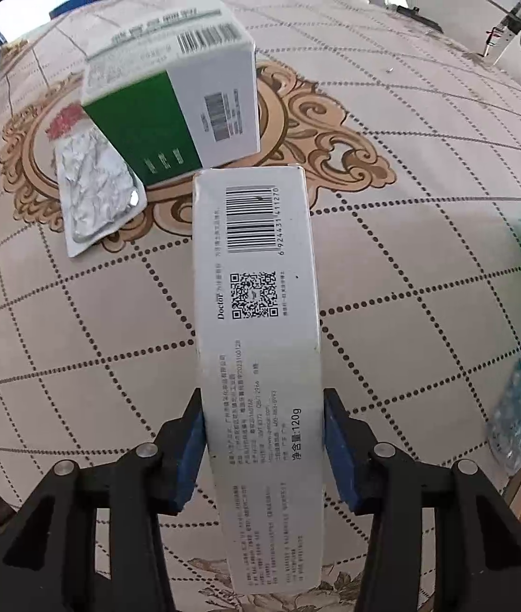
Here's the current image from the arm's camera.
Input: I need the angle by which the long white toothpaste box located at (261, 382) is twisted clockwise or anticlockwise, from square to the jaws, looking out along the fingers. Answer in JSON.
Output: {"direction": "anticlockwise", "degrees": 4}
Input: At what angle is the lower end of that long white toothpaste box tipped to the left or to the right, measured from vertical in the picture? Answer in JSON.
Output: {"direction": "right", "degrees": 3}
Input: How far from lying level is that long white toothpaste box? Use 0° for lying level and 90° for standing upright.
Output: 1°
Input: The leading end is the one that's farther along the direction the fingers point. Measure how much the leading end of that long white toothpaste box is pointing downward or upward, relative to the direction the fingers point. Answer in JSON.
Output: {"direction": "up", "degrees": 72}
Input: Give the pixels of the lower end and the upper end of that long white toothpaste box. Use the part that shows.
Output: (274, 593) and (249, 166)
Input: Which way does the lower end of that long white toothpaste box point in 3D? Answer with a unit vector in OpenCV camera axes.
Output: x=0.06, y=0.99, z=-0.10
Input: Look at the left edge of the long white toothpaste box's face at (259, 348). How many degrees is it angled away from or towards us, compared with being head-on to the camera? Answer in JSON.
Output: {"direction": "towards", "degrees": 1}
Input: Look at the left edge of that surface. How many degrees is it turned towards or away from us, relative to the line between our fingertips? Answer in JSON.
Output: {"direction": "towards", "degrees": 1}
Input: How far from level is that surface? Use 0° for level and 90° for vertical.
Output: 3°
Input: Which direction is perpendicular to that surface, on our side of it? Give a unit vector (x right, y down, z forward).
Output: x=0.02, y=-0.11, z=-0.99
